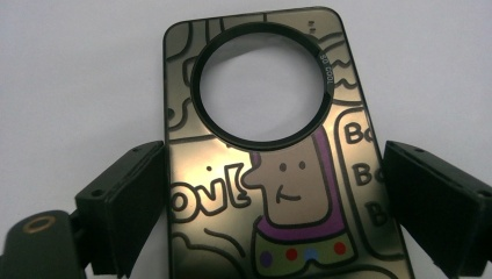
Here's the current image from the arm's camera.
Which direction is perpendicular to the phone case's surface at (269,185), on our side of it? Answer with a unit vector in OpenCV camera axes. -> x=-0.03, y=-0.28, z=-0.96
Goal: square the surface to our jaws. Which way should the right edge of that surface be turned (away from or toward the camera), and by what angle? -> Turn it away from the camera by 2 degrees.
